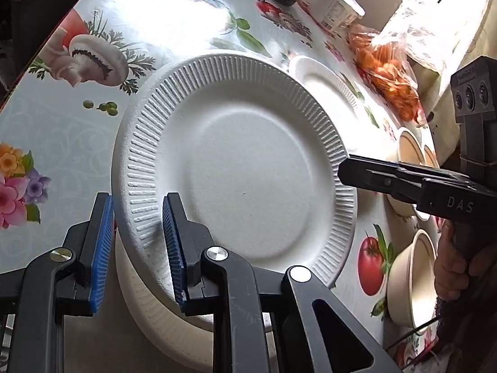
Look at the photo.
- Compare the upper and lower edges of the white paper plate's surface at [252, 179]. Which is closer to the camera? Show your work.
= Normal (right, down, forward): x=0.55, y=-0.22, z=-0.80
Result: lower
